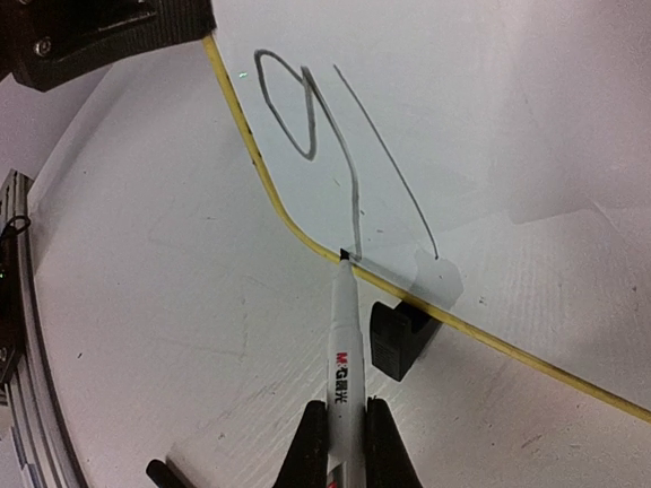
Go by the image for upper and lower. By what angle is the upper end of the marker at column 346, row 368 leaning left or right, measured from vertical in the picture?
0 degrees
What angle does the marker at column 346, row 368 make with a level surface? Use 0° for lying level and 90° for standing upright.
28 degrees
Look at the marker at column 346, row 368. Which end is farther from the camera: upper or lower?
upper
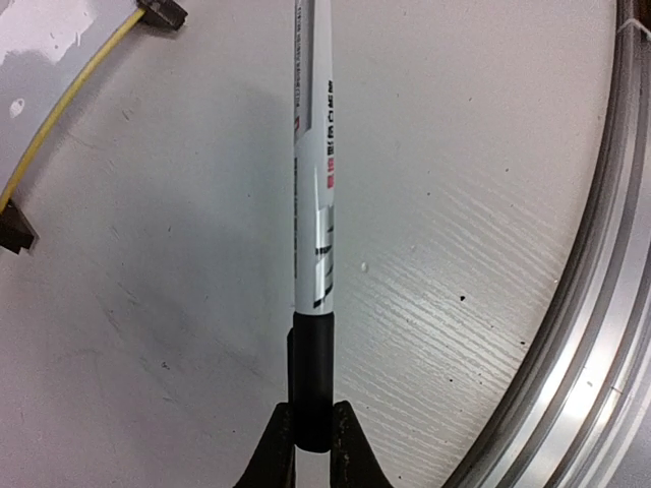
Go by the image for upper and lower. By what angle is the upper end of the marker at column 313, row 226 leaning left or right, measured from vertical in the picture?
0 degrees
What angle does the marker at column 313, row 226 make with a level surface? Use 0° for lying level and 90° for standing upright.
10 degrees
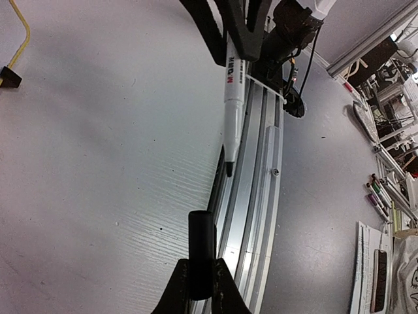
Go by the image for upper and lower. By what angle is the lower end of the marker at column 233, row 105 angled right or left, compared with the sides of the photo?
2 degrees left
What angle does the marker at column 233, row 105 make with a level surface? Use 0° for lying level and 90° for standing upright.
19 degrees
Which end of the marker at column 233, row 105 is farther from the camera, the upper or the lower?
upper
